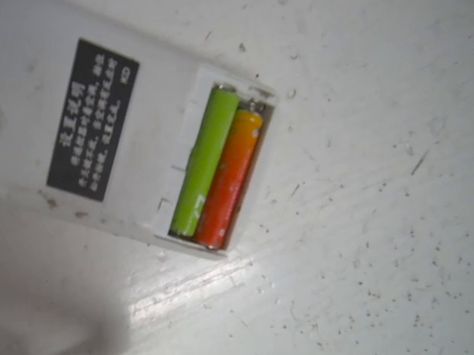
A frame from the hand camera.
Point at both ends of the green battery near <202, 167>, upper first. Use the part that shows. <228, 88> and <179, 235>
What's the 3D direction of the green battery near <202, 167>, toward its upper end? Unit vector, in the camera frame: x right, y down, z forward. x=0.30, y=-0.95, z=0.13
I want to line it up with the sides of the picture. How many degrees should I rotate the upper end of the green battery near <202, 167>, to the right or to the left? turn it left by 18°
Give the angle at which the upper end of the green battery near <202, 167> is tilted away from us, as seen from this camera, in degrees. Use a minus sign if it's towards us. 8
